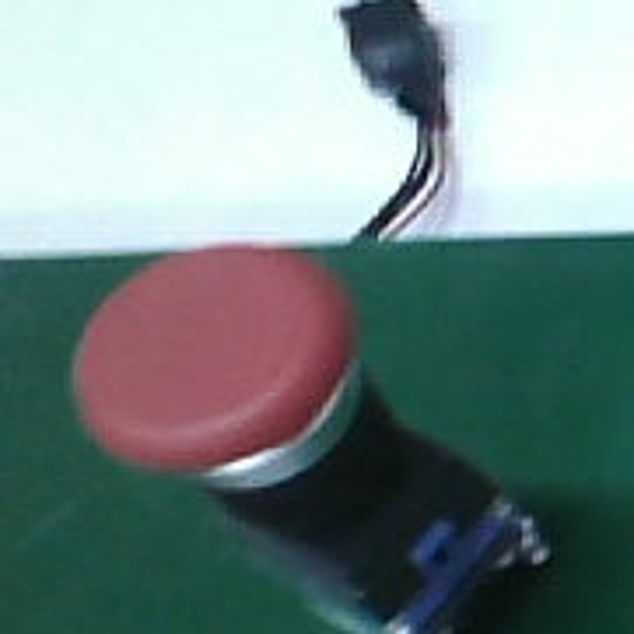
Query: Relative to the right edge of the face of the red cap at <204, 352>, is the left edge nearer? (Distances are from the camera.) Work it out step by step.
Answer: Normal (right, down, forward): (-0.37, -0.55, -0.75)
Result: Nope.
